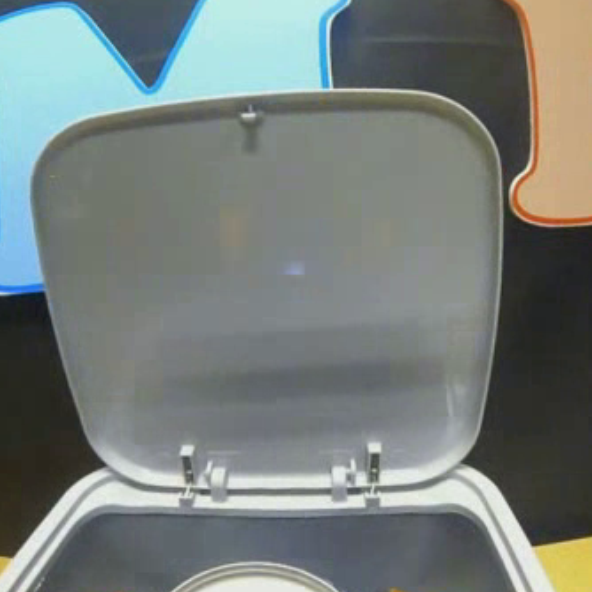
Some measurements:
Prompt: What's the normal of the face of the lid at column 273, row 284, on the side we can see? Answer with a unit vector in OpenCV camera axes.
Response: [-0.02, 0.32, -0.95]

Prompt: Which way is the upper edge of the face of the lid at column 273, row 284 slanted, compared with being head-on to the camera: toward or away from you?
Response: toward

